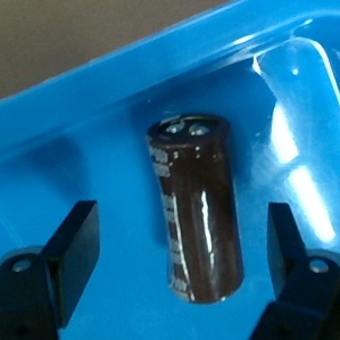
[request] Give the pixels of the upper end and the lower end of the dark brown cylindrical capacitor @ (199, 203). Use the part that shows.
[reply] (184, 115) and (215, 301)
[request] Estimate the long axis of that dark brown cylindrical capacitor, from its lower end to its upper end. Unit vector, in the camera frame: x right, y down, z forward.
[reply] (-0.17, -0.88, -0.45)
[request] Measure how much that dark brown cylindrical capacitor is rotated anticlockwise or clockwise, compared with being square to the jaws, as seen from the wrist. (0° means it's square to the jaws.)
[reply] anticlockwise by 7 degrees
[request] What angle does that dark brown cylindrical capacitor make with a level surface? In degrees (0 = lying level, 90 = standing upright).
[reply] 2 degrees
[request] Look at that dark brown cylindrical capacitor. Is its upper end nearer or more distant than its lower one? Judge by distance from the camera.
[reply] nearer
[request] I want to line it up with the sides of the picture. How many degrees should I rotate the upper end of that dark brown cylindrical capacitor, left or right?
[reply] turn it right by 10 degrees
